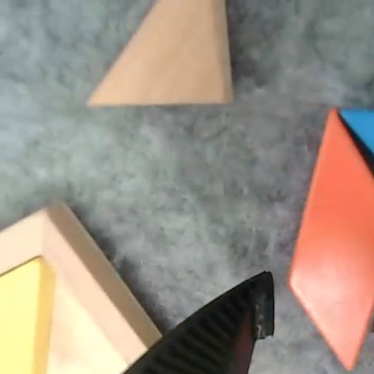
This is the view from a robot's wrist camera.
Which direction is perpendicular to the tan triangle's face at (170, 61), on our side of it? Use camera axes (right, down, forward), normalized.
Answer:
(-0.34, 0.29, -0.90)
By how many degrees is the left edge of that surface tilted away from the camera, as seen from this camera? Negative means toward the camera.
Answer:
21
